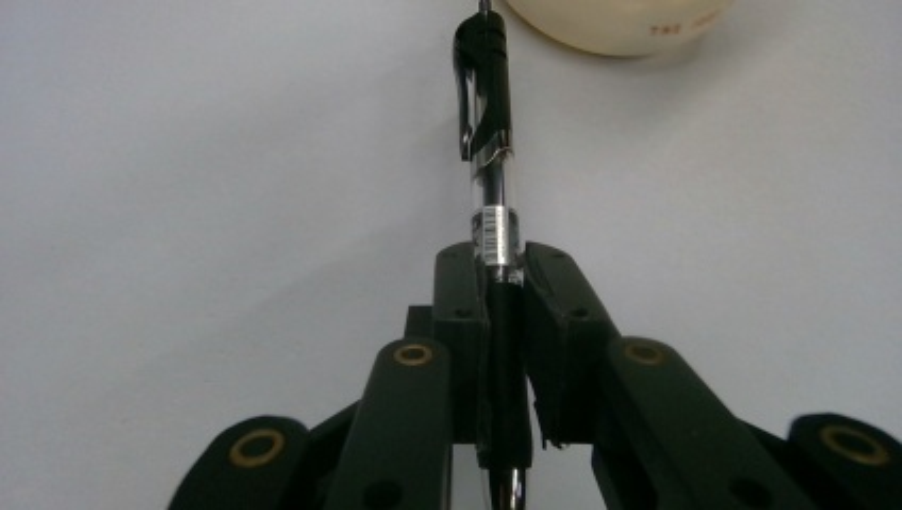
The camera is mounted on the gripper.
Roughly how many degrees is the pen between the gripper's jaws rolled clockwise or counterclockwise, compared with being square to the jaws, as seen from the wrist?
3 degrees counterclockwise.
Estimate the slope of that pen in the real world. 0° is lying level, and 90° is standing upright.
1 degree.
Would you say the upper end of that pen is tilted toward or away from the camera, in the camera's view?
Away.
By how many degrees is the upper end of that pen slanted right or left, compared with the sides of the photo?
4 degrees left.
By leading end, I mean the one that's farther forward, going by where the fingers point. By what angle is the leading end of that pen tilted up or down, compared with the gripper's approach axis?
50 degrees up.
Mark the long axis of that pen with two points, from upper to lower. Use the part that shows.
[476, 1] and [515, 509]
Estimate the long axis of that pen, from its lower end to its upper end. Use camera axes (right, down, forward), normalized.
(-0.03, -0.93, 0.38)
